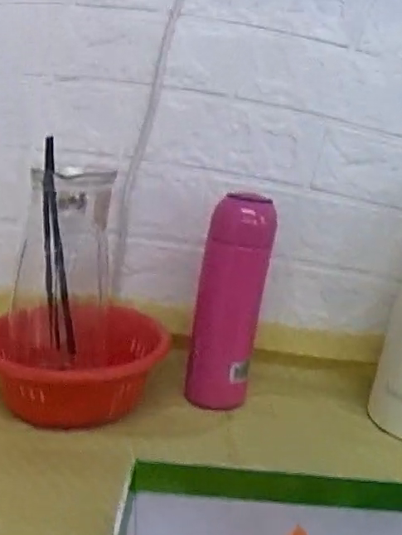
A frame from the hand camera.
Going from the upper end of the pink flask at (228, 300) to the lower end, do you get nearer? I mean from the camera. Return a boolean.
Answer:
false
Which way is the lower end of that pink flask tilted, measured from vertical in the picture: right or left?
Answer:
left
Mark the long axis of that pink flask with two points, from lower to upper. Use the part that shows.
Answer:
(212, 409) and (249, 193)
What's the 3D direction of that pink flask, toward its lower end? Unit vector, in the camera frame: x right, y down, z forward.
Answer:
[-0.14, 0.97, 0.19]
